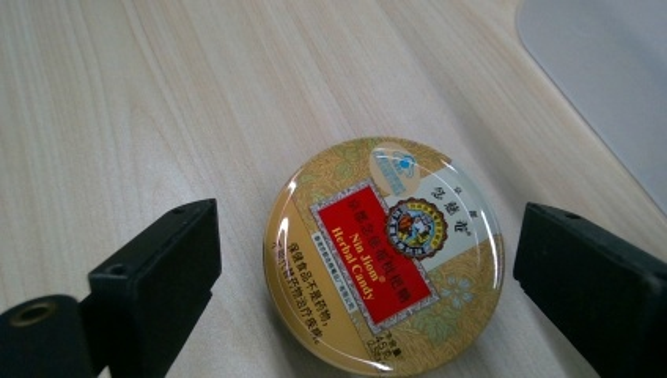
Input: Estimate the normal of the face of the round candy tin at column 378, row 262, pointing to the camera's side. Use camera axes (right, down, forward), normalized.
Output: x=-0.04, y=-0.30, z=-0.95
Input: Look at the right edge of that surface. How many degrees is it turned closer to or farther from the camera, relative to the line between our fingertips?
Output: closer by 3°
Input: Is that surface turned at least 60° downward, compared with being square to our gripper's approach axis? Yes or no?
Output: no
